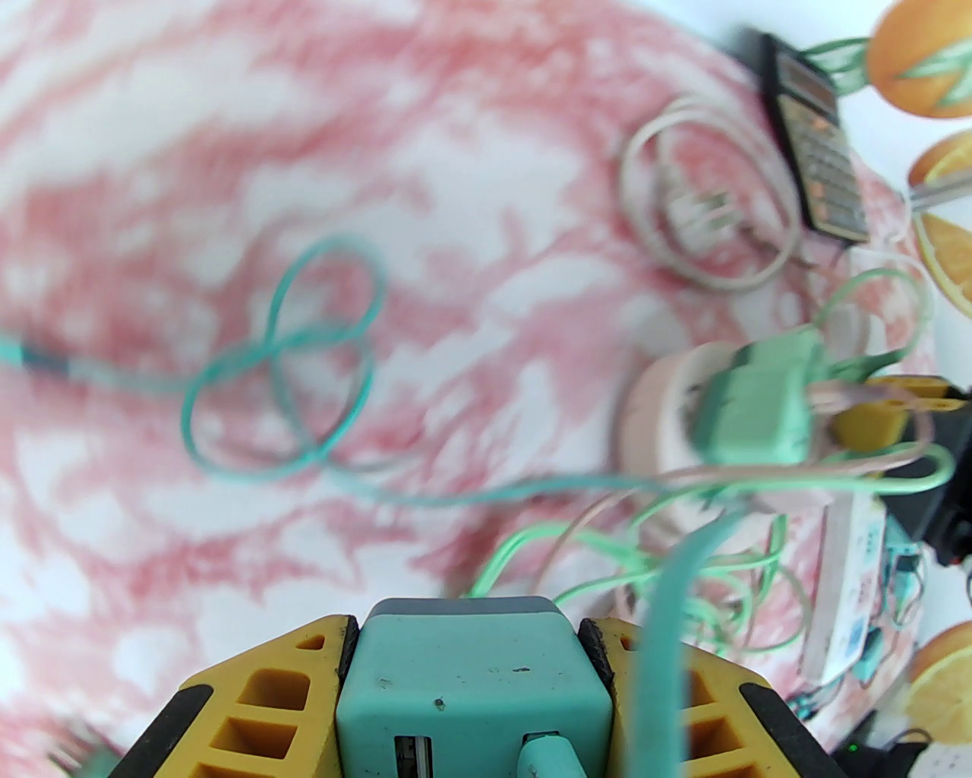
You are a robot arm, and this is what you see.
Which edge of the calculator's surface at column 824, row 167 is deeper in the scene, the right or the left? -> right
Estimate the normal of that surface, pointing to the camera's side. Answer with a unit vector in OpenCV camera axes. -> (0.40, 0.02, -0.92)
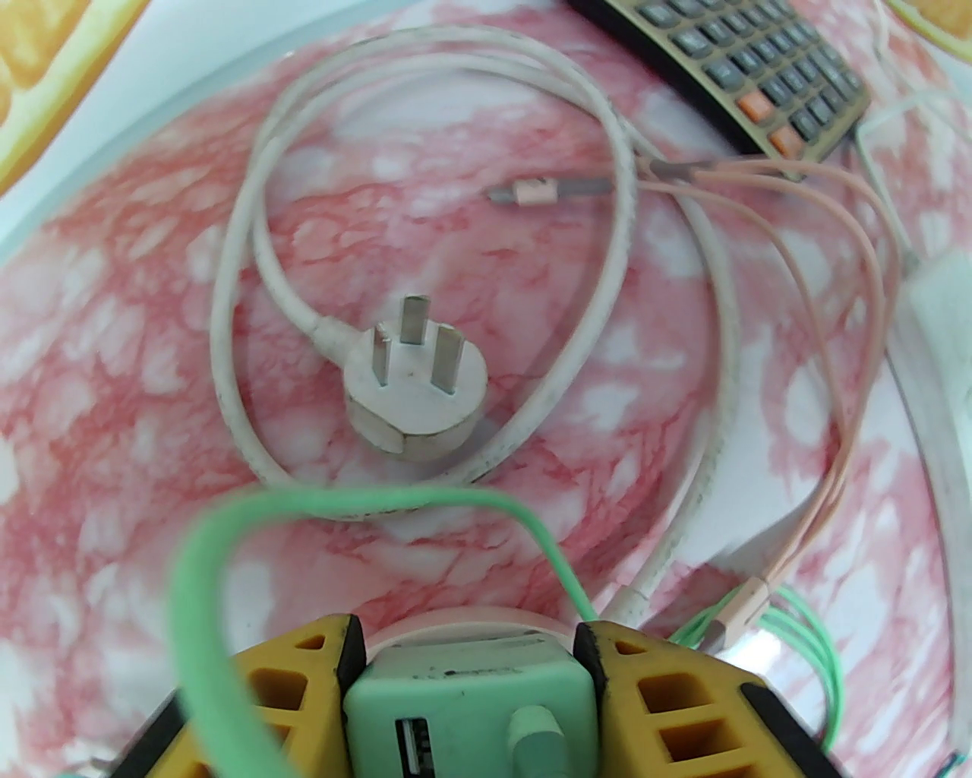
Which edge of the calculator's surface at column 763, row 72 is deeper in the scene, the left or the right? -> right
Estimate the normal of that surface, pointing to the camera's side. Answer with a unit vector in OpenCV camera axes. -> (0.13, -0.09, -0.99)
